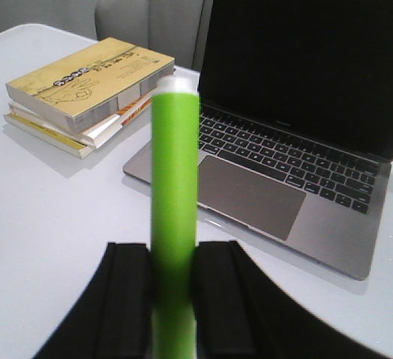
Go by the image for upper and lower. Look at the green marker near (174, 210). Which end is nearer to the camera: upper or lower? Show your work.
Ends: upper (176, 75); lower (172, 358)
Axis, lower to upper (right, down, forward): (0.02, -0.99, -0.13)
Result: The upper end
